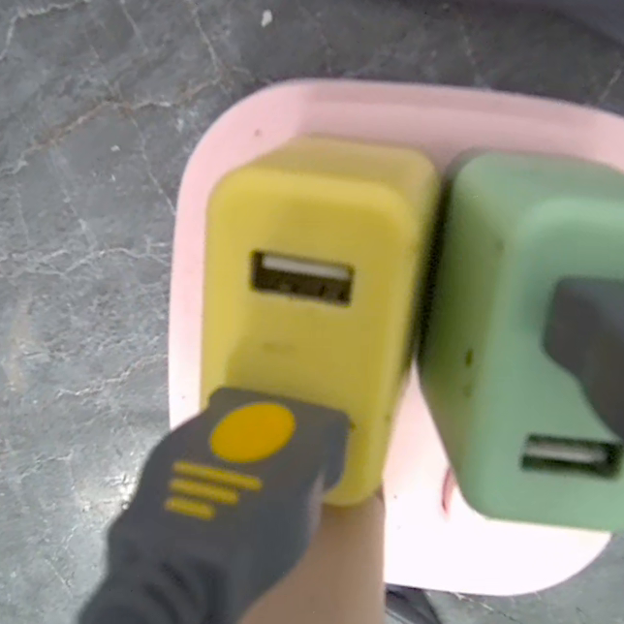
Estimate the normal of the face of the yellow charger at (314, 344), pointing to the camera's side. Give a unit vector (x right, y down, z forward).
(-0.07, 0.27, -0.96)

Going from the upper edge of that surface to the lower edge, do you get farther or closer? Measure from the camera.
farther

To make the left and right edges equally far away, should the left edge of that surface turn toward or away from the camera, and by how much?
turn it toward the camera by 4°

